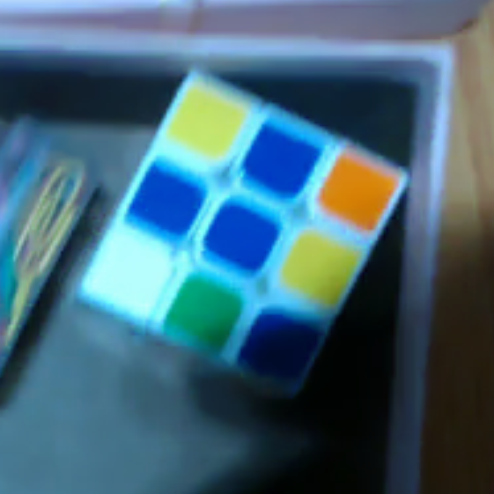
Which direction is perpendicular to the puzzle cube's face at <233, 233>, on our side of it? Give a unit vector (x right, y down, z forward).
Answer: [0.18, -0.13, -0.97]
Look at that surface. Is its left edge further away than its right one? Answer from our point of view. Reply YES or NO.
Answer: NO
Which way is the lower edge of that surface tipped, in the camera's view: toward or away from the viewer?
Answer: toward the viewer
